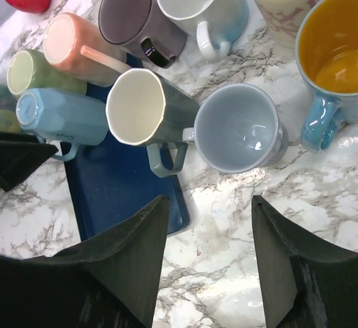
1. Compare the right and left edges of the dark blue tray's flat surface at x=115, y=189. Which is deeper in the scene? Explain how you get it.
Normal (right, down, forward): (-0.56, -0.06, -0.83)
Result: the left edge
